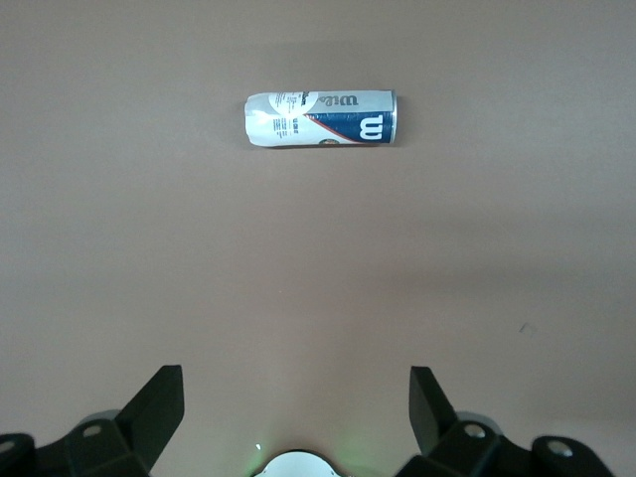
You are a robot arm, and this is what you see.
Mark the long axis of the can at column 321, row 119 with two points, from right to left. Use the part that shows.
column 396, row 120 and column 245, row 118

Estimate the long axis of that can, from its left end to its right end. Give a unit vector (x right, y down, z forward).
x=1.00, y=0.03, z=-0.07

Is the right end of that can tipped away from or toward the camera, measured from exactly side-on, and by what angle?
4 deg toward.

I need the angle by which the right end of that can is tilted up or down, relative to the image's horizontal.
1 deg down.

